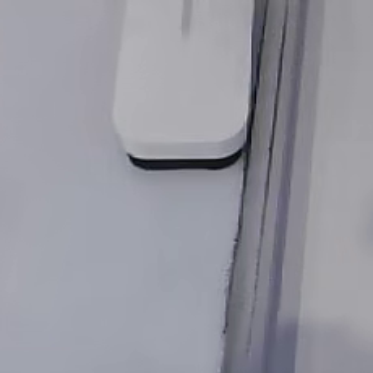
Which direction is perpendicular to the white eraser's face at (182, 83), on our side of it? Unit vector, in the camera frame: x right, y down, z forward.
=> x=-0.10, y=-0.58, z=-0.81
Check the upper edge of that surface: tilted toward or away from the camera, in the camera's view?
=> Away from the camera
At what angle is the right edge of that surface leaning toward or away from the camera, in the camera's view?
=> 8° toward the camera
